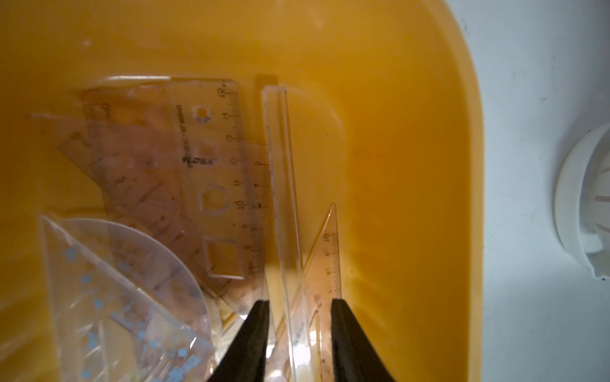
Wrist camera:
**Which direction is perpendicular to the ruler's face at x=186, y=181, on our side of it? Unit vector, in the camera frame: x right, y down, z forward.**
(0.27, 0.08, -0.96)

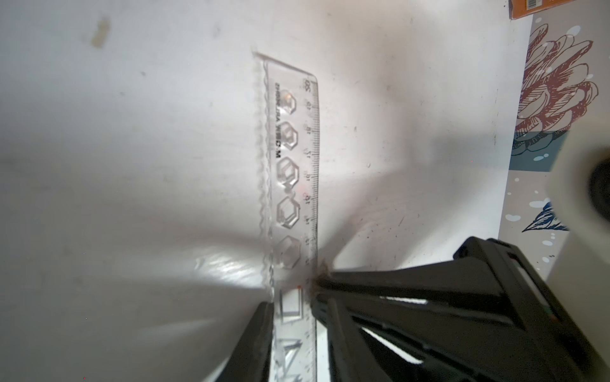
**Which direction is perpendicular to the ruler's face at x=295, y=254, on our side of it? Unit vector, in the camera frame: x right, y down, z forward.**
(0.60, 0.13, -0.79)

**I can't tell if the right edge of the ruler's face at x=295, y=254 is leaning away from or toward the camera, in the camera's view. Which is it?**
away from the camera

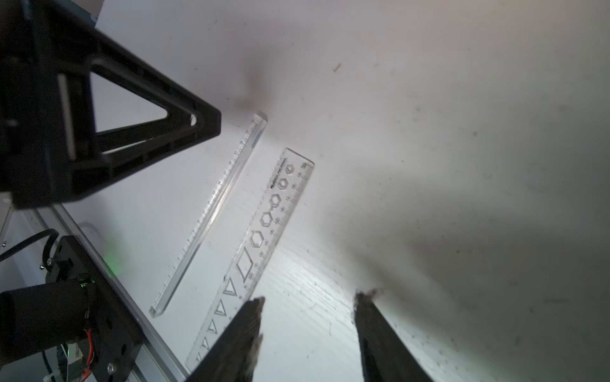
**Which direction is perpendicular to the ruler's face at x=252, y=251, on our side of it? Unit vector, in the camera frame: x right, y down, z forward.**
(-0.37, -0.10, -0.92)

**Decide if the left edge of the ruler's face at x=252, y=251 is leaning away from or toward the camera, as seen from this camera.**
away from the camera

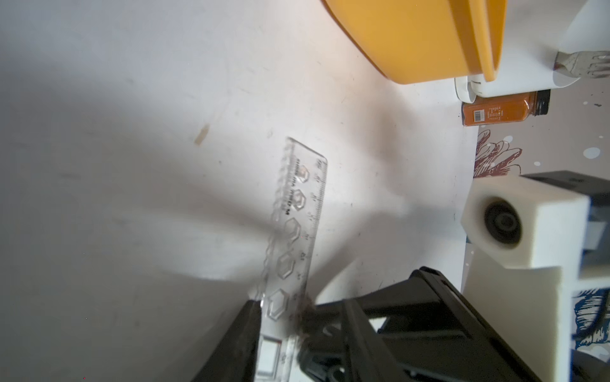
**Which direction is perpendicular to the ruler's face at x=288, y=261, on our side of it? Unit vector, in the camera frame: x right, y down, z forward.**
(0.71, 0.10, -0.70)

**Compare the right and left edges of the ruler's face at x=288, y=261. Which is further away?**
the right edge

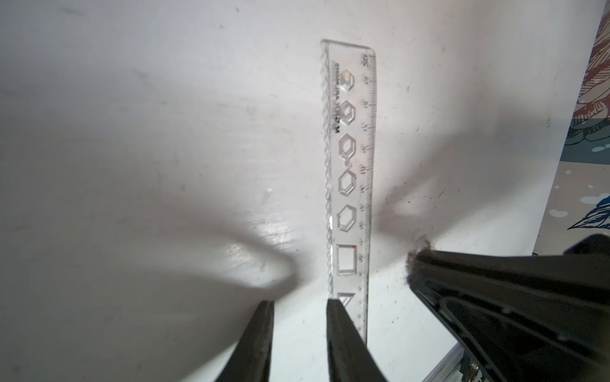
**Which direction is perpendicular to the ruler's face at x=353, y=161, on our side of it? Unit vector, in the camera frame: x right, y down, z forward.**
(0.54, 0.25, -0.80)

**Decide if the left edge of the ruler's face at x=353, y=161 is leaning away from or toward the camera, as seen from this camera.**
toward the camera

